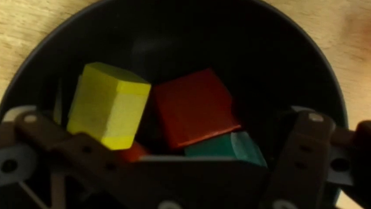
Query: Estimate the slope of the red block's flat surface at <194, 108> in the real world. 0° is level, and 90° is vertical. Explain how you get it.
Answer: Normal (right, down, forward): [-0.09, -0.53, -0.84]
Up: [0.33, 0.30, -0.89]
Result: 56 degrees
